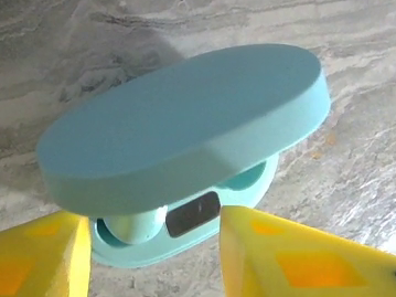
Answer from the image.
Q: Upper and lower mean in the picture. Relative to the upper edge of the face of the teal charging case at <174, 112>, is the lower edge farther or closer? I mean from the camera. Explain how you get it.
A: Normal (right, down, forward): x=-0.24, y=-0.83, z=-0.51
Result: closer
